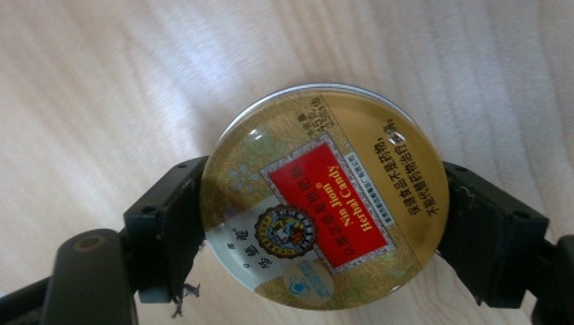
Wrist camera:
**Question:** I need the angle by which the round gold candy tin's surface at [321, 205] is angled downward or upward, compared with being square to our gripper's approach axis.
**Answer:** 0°.

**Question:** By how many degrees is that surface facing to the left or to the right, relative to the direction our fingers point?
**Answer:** To the left by 3°.

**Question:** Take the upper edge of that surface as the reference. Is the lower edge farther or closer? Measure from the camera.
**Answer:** Farther.

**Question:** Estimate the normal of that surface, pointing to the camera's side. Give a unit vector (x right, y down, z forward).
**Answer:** [-0.04, 0.30, -0.95]

